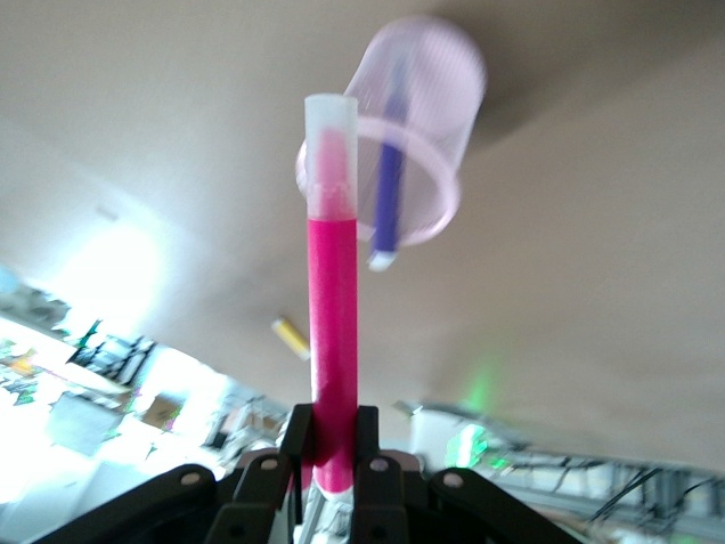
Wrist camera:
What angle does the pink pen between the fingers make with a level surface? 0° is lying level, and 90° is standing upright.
44°

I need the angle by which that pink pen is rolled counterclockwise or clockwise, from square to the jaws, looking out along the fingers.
CW by 1°

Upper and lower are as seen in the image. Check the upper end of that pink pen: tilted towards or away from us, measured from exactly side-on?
Towards

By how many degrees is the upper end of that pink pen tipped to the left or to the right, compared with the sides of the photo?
0°

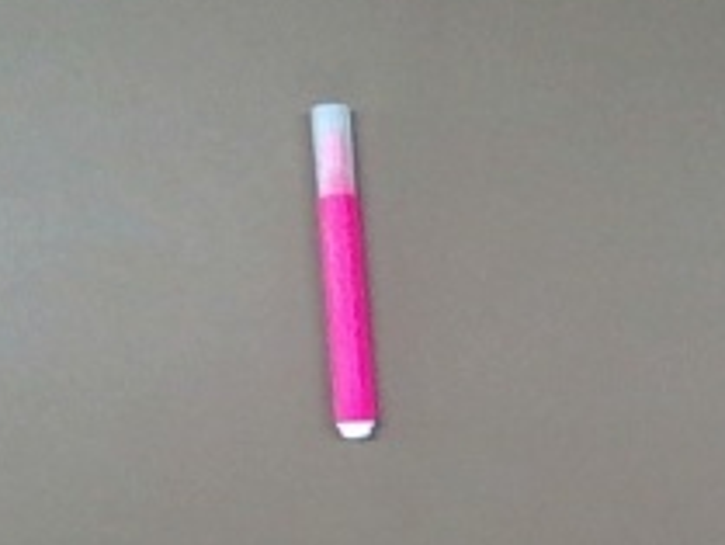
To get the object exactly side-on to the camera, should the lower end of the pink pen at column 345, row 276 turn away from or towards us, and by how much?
Turn it away from us by 5°

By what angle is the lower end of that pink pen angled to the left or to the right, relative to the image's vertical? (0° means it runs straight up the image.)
Right by 5°

